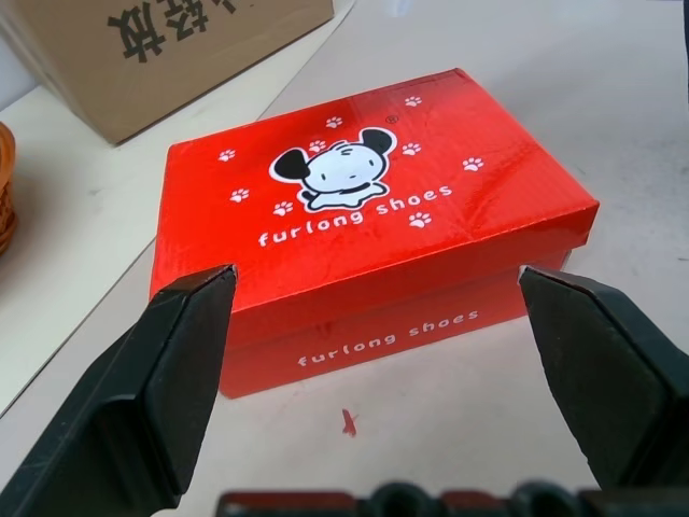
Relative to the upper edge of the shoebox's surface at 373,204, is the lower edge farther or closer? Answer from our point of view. closer
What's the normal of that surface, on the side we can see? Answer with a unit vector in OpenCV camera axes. [-0.17, -0.67, -0.72]
